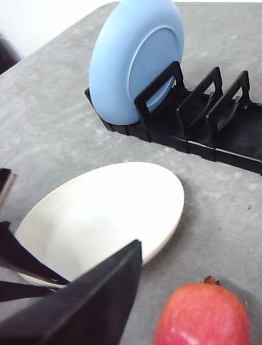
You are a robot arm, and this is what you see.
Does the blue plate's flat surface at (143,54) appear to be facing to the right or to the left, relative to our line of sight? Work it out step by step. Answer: Normal (right, down, forward): [0.76, 0.48, -0.44]
Result: right
